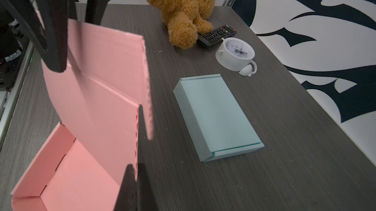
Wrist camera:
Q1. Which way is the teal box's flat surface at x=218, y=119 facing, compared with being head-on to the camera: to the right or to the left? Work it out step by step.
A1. Normal (right, down, forward): x=0.35, y=-0.50, z=-0.79
Result: right

